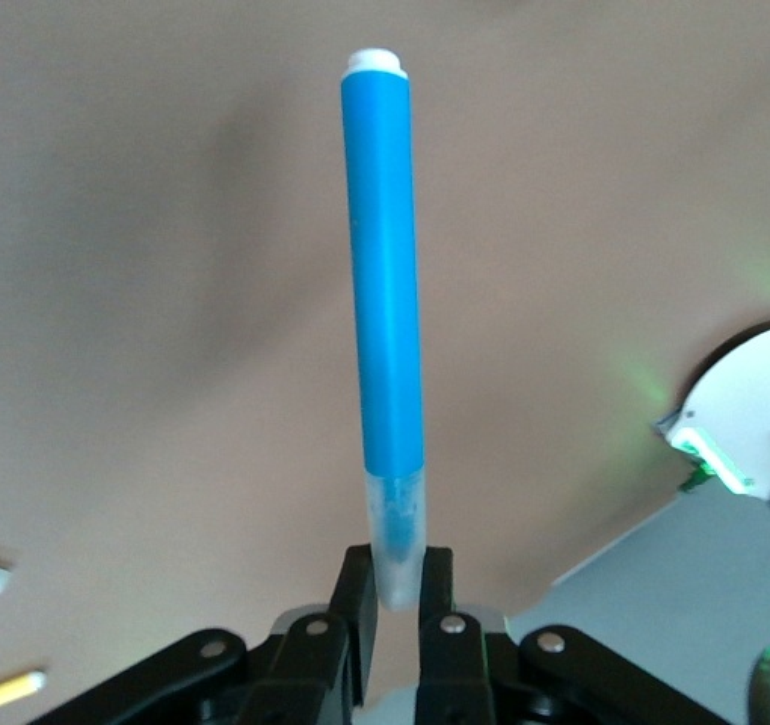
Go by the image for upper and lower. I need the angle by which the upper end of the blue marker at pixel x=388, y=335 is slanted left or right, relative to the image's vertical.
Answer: left by 2°
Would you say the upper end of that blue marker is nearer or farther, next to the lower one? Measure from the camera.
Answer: nearer
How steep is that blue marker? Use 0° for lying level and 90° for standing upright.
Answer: 28°
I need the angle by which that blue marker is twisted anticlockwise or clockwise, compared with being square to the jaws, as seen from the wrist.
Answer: 0°
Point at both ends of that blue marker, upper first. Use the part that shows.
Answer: x=377, y=49 and x=400, y=609
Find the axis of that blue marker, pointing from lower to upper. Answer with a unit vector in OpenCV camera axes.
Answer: (-0.04, -0.97, -0.25)
